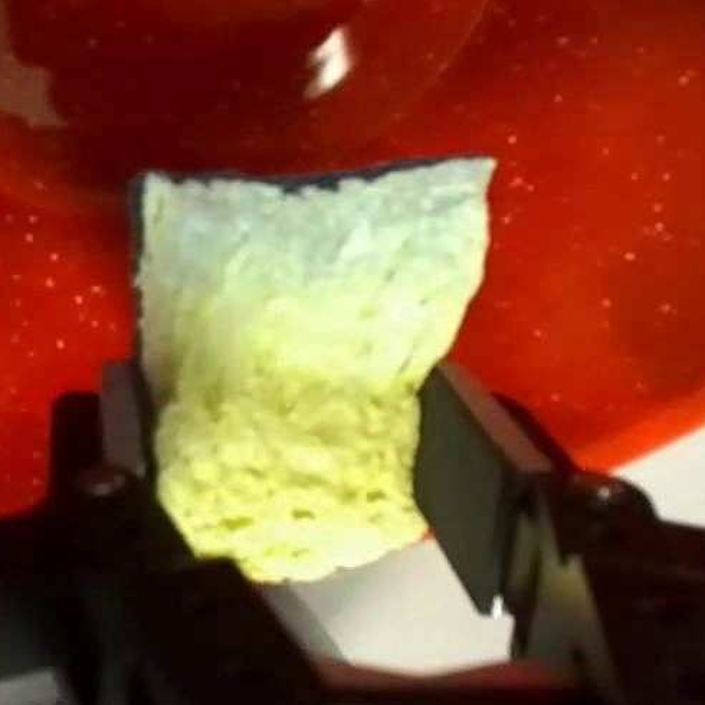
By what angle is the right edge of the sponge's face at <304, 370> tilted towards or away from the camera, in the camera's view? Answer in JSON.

{"direction": "away", "degrees": 19}

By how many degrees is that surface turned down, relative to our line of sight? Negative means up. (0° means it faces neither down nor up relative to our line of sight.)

19

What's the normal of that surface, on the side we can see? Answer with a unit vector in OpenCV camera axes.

(0.35, 0.30, -0.89)

